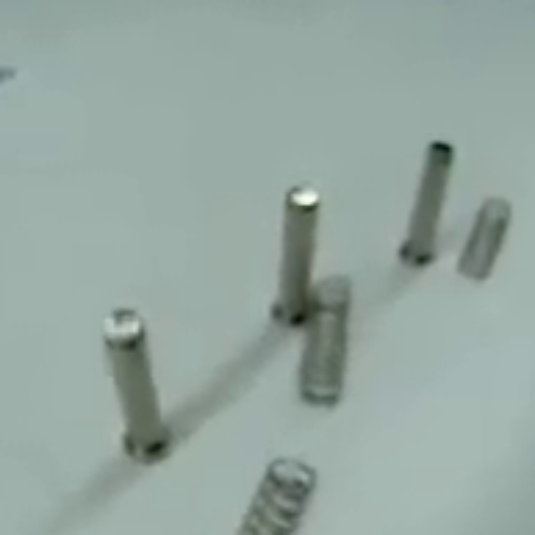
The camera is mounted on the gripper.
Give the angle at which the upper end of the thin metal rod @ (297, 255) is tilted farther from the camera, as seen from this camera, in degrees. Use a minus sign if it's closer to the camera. -40
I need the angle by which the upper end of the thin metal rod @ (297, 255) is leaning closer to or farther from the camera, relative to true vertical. 0 degrees.
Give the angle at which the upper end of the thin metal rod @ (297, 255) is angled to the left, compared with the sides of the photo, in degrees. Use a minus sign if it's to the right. -6
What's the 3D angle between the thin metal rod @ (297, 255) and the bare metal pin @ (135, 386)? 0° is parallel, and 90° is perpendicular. 2 degrees.
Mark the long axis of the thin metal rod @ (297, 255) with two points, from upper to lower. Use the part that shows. (304, 187) and (289, 323)
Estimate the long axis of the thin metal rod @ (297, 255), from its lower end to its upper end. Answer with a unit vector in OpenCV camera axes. x=0.05, y=-0.75, z=-0.66
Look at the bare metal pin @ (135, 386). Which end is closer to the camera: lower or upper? Upper.
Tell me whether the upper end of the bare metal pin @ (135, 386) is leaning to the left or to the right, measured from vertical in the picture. Left.
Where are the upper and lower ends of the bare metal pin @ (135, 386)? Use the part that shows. (120, 310) and (151, 461)
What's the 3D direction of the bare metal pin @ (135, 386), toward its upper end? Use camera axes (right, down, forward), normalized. x=0.04, y=-0.77, z=-0.64
